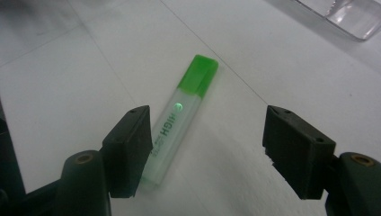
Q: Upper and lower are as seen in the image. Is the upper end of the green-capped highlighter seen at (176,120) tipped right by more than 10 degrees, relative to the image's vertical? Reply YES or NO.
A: YES
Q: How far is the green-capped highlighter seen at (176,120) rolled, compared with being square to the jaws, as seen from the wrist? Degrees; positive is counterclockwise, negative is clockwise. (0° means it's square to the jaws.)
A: -30
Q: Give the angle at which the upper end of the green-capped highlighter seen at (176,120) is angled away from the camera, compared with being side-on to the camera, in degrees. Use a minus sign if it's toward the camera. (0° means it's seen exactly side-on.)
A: 16
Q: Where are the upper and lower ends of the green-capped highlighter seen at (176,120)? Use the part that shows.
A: (207,57) and (143,187)
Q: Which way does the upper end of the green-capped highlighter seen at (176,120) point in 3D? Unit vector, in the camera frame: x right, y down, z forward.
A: x=0.40, y=-0.85, z=0.33
